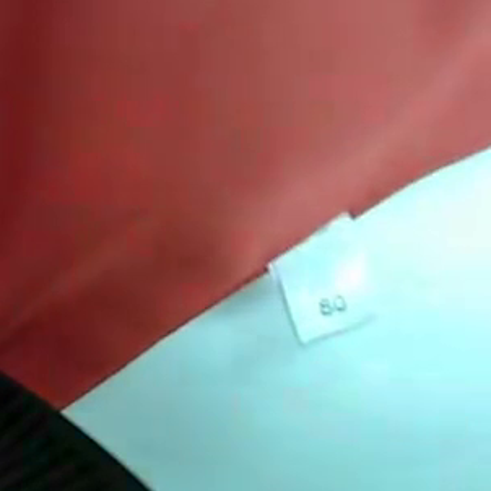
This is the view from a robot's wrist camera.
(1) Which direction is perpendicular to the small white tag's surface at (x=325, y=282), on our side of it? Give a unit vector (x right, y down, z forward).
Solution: x=0.34, y=0.33, z=-0.88
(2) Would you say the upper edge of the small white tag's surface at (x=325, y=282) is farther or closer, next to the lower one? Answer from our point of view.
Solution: closer
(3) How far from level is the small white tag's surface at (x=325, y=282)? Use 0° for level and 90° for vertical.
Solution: 3°
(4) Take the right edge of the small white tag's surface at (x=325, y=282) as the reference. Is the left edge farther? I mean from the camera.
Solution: no
